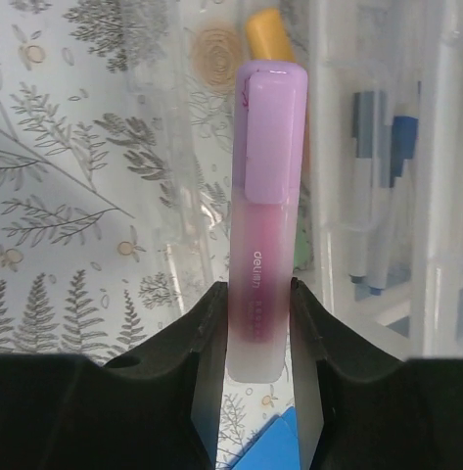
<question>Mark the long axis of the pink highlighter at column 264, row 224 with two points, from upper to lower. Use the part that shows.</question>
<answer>column 273, row 61 and column 254, row 382</answer>
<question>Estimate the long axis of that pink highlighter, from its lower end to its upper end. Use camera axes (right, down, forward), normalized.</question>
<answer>x=0.04, y=-0.97, z=-0.22</answer>
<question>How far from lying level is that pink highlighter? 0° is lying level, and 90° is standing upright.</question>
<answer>1 deg.</answer>
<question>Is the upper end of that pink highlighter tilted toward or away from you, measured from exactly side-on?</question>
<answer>Toward.</answer>
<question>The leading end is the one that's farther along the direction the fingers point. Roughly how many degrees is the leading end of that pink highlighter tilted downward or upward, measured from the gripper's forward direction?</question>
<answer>53 deg up.</answer>
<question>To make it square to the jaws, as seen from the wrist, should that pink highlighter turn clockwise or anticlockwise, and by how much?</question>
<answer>Turn it 4 deg anticlockwise.</answer>
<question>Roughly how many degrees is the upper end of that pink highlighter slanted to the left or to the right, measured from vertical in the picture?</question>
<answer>3 deg right.</answer>
